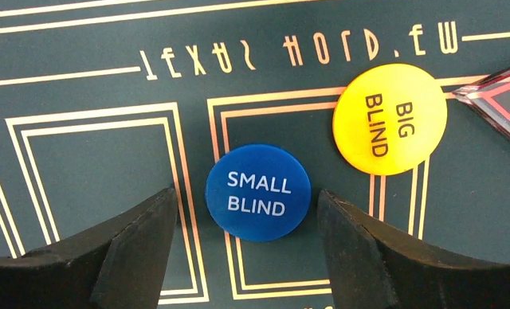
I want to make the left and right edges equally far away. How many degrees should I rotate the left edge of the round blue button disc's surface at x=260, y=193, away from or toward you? 0 degrees
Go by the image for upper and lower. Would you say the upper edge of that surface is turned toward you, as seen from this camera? yes
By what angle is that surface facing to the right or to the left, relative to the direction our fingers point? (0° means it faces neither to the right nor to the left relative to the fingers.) left by 1 degree
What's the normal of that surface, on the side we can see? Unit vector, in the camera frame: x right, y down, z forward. [-0.01, 0.29, -0.96]
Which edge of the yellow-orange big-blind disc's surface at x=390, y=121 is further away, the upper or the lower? lower
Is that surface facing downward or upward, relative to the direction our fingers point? up
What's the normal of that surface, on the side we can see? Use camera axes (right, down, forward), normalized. [-0.01, 0.28, -0.96]
